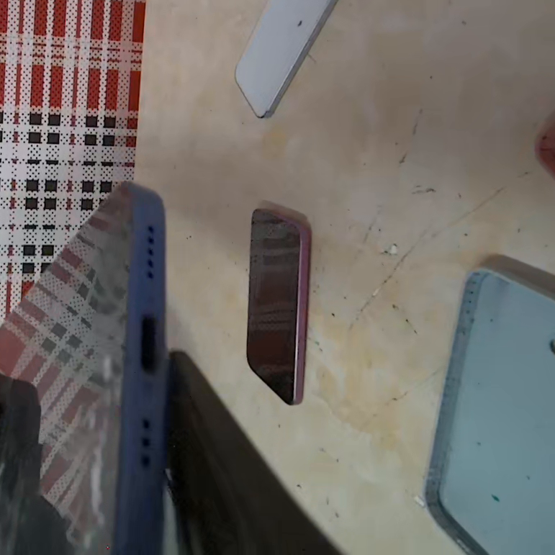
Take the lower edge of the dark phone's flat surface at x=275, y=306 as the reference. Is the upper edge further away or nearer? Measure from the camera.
nearer
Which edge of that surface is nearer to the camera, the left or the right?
the right edge
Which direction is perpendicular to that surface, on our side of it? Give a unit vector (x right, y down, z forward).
[-0.82, 0.08, -0.57]
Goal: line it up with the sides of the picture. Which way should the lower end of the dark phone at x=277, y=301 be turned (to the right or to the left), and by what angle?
turn it to the right by 2°
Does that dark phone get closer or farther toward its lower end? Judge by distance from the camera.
farther
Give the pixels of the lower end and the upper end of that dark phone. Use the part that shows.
x=274, y=400 and x=280, y=211
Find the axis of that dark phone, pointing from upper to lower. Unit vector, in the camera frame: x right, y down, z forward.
[-0.09, 0.96, 0.27]
